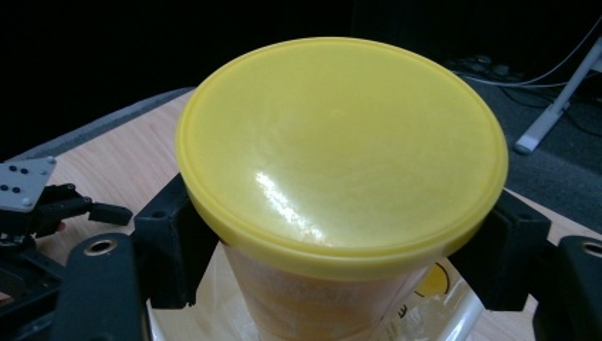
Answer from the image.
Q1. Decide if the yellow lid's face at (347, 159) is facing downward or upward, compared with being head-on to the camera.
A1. Up.

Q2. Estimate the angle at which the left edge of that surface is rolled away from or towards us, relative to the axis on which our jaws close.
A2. 0°.

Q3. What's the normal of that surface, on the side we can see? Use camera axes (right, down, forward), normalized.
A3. x=0.01, y=-0.60, z=-0.80

